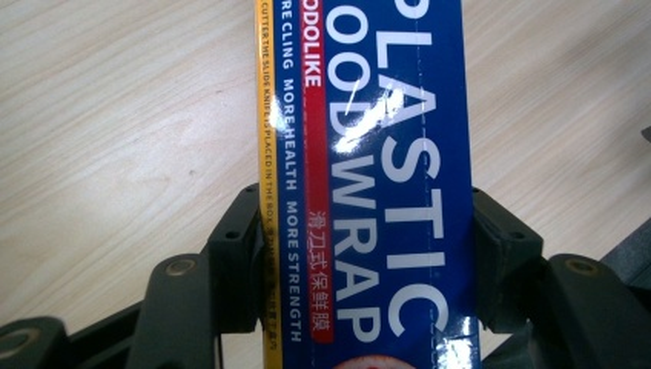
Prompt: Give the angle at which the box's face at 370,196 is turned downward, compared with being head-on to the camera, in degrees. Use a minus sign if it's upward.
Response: -2

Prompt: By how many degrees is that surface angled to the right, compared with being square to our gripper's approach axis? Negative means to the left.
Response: 1

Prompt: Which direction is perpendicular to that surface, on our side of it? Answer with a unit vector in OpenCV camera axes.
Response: (0.02, -0.07, -1.00)

